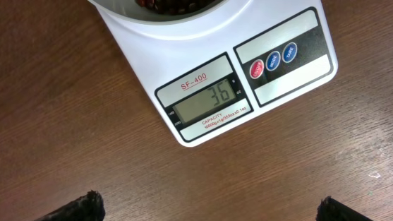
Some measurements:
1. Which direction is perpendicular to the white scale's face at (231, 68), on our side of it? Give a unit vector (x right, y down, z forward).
x=-0.03, y=0.30, z=-0.95
